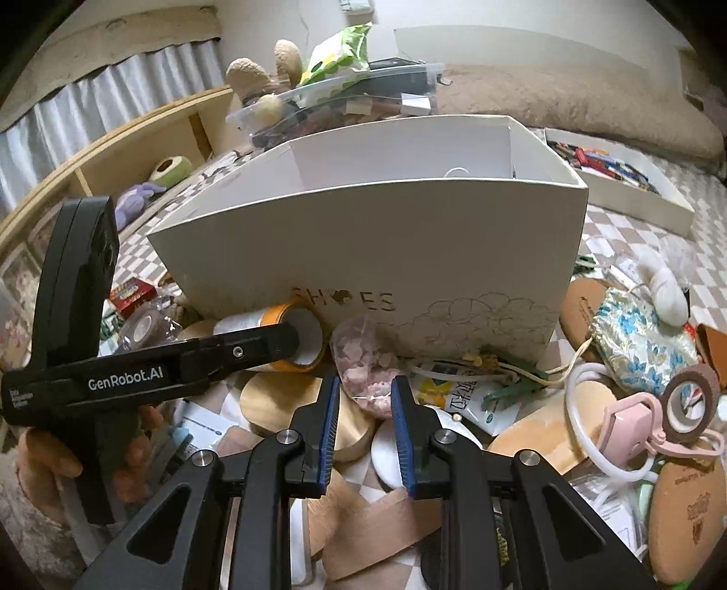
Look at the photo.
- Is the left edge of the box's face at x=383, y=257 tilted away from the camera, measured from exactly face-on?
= Yes
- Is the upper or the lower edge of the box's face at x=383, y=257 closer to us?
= Upper
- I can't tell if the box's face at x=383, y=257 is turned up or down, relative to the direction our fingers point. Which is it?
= Down
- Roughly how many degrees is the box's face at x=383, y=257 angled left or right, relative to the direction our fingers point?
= 21 degrees left
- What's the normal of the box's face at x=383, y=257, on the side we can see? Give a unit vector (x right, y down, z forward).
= x=-0.32, y=0.66, z=-0.68
